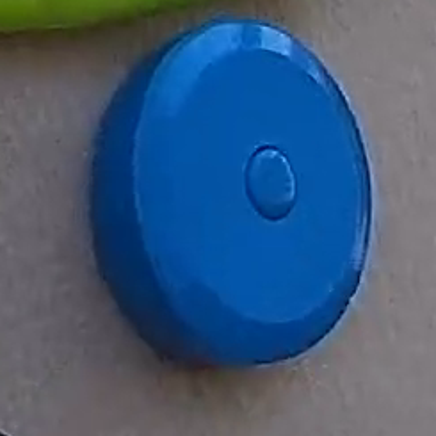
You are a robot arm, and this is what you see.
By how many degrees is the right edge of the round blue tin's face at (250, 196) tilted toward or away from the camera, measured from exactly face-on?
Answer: 41° away from the camera
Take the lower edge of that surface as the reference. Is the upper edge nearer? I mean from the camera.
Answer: No
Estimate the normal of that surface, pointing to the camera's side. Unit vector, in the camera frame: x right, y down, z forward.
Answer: [0.62, -0.17, -0.76]
